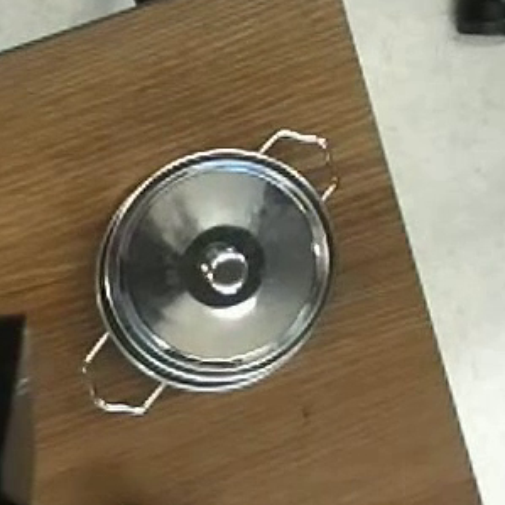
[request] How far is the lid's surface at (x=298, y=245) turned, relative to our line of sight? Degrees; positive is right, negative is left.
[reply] 4
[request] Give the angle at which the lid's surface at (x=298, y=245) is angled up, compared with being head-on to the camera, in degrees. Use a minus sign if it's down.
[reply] -1
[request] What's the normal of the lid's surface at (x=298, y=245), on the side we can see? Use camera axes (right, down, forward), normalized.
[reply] (0.03, 0.02, -1.00)
